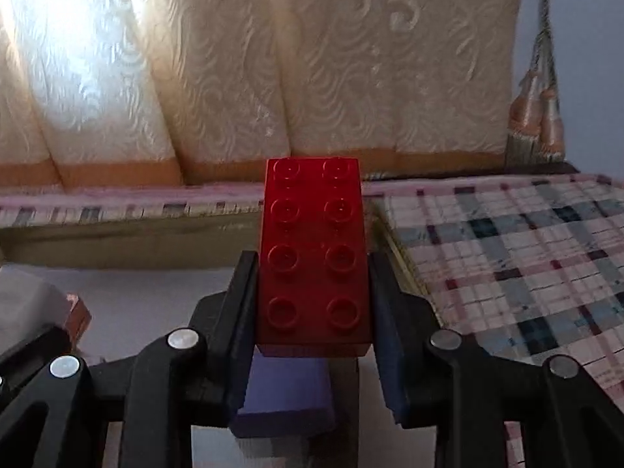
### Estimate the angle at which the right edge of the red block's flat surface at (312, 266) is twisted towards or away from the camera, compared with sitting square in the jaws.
1 deg towards the camera

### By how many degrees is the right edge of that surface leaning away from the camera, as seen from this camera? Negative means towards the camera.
0

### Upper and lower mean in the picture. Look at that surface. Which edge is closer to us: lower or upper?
the lower edge

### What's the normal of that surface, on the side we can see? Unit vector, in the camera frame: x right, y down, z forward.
(0.00, -0.46, -0.89)

